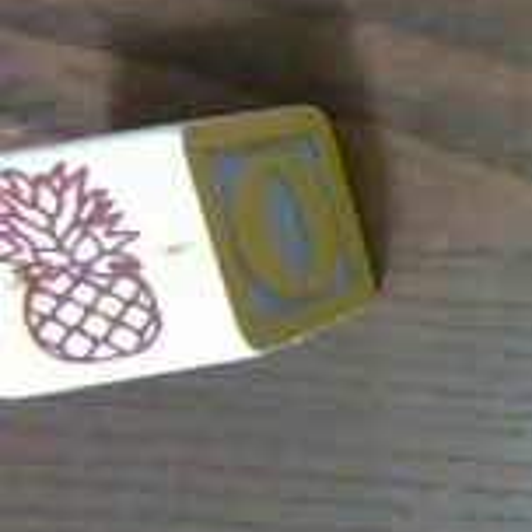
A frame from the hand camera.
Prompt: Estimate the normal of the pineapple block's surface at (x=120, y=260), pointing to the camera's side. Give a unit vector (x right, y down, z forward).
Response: x=-0.51, y=0.22, z=-0.83

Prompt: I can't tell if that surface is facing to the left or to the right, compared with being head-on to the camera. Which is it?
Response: to the left

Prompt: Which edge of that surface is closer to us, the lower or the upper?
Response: the upper edge

